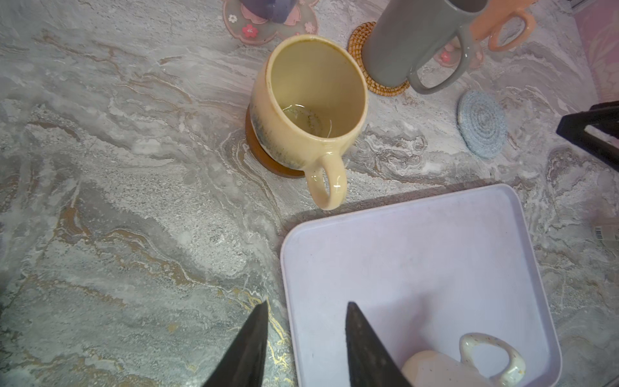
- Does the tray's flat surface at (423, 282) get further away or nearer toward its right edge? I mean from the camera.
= further away
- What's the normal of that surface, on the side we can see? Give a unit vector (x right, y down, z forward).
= [0.29, -0.14, -0.95]
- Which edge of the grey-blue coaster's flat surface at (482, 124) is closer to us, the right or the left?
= the left edge
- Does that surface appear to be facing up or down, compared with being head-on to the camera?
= up
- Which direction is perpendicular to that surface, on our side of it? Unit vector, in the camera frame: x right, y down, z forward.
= [0.29, -0.14, -0.95]
